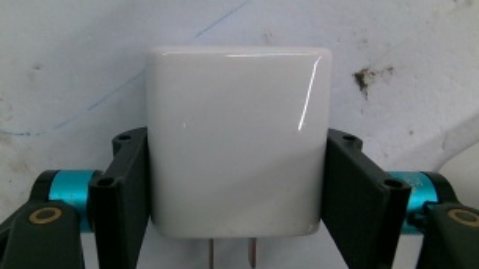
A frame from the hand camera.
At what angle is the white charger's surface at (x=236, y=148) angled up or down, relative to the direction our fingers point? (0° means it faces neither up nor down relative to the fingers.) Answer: 6 deg up.
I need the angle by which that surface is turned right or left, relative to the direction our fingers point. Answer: 0 deg.
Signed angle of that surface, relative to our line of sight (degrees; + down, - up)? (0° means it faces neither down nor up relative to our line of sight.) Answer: 11
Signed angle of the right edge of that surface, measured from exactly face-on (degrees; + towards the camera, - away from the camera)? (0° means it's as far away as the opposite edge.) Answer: -6
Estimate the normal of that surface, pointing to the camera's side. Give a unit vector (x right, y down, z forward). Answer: (0.11, 0.15, -0.98)
